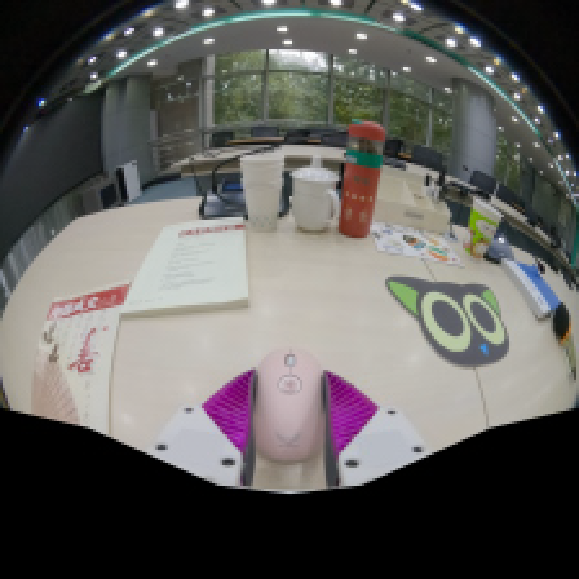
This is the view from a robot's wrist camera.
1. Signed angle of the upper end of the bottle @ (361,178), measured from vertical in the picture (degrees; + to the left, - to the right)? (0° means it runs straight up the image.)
-8
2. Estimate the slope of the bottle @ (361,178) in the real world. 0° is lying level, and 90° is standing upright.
86°
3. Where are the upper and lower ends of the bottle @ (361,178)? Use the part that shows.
(368,121) and (352,236)
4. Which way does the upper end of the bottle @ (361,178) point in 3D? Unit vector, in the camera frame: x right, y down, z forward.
[0.05, -0.79, -0.61]
